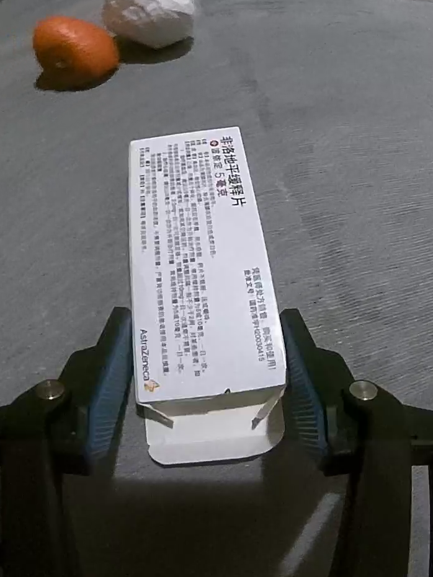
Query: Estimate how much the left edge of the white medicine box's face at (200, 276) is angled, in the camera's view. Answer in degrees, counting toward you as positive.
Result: -3
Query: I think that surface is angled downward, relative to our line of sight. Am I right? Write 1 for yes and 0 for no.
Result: 0
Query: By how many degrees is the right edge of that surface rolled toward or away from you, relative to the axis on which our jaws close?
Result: Toward me by 3°.
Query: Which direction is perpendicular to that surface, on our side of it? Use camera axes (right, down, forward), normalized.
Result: x=-0.01, y=-0.37, z=-0.93
